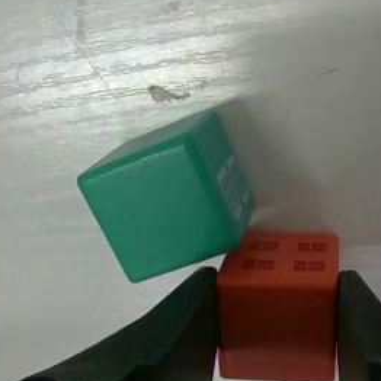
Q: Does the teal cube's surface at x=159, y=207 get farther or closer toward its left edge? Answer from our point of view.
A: Farther.
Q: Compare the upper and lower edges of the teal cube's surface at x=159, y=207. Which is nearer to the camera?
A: The upper edge.
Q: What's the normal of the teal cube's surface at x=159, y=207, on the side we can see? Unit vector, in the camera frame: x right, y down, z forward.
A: [-0.22, 0.29, -0.93]
